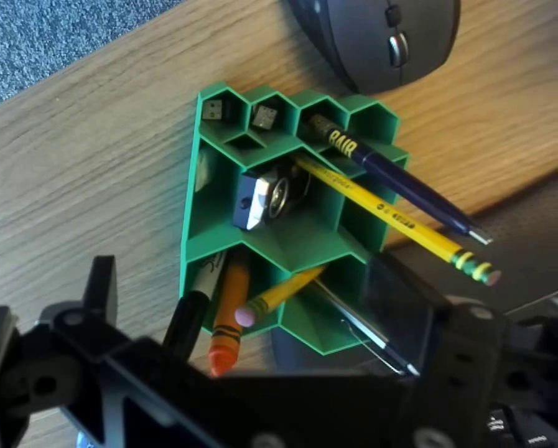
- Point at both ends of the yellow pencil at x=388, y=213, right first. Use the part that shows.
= x=497, y=280 and x=296, y=156
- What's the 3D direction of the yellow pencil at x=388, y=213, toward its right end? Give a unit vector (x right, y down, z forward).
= (0.55, 0.49, -0.68)
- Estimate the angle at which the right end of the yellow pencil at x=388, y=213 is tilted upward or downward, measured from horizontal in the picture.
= 32° downward.
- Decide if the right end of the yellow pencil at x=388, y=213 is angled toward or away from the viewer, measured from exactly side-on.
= Toward the viewer.
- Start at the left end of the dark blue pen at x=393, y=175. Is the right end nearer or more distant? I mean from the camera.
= Nearer.
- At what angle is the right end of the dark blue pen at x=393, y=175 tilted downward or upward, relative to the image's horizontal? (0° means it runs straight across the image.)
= 35° downward.
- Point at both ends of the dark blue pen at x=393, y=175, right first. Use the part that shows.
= x=490, y=242 and x=309, y=117
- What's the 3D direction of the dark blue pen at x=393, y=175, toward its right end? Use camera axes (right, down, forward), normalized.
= (0.52, 0.58, -0.62)
